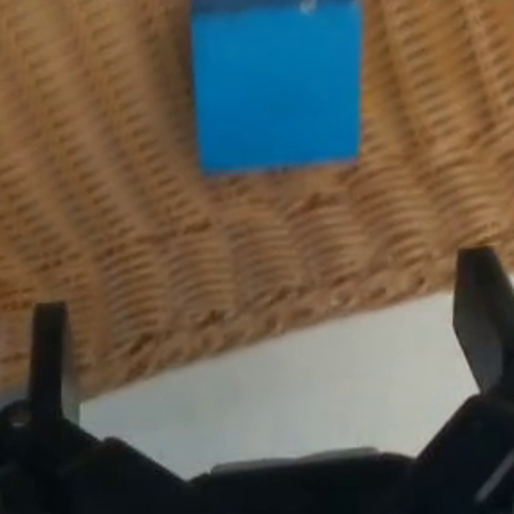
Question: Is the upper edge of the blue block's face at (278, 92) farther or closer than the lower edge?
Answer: closer

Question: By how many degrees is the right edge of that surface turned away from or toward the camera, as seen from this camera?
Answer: away from the camera by 3 degrees

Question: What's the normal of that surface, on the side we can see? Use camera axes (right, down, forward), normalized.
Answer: x=0.03, y=0.45, z=-0.89

